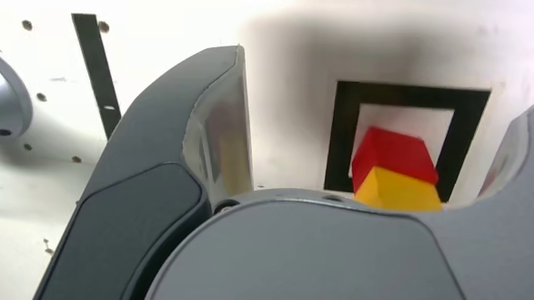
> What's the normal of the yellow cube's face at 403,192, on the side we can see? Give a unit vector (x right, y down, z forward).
(0.20, -0.63, -0.75)
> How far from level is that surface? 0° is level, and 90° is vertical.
82 degrees.
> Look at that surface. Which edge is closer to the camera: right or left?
Left.
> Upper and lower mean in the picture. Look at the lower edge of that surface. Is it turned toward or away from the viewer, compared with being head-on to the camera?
Toward.
